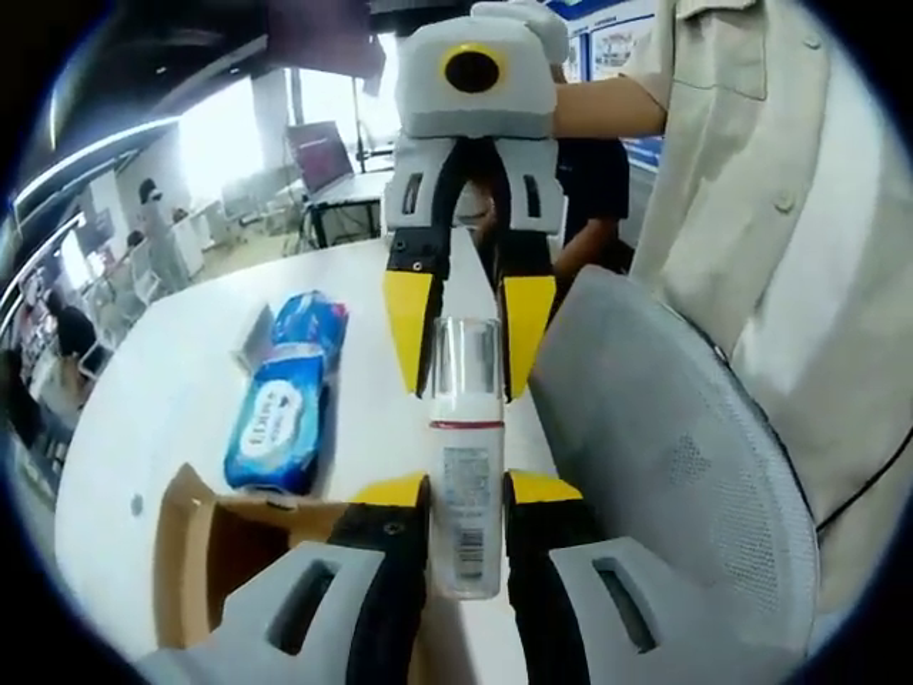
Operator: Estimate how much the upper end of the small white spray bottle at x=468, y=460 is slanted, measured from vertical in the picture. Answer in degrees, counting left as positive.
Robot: -1
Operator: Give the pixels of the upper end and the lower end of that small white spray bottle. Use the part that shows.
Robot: x=469, y=319 and x=466, y=598
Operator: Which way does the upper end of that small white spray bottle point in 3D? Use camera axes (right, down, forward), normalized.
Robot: (0.02, -0.98, 0.19)
